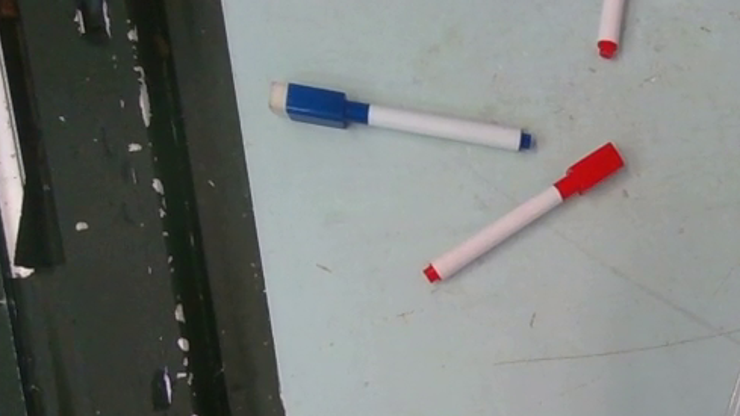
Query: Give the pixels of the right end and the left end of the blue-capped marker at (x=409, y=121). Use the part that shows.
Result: (x=533, y=142) and (x=269, y=98)
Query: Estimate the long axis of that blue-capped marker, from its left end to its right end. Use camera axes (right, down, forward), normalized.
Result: (0.99, 0.10, -0.11)
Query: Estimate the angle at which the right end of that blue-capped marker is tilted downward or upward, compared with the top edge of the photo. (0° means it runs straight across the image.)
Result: 9° down
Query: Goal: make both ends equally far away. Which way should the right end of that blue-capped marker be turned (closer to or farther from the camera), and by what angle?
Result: turn it 4° farther from the camera
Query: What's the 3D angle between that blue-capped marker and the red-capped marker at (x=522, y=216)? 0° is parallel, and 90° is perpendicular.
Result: 40°
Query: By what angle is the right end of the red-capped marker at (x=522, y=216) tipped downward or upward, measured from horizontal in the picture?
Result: 33° up
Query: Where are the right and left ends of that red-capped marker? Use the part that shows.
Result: (x=619, y=153) and (x=427, y=278)
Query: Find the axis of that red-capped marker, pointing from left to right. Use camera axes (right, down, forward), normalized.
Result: (0.83, -0.56, -0.05)
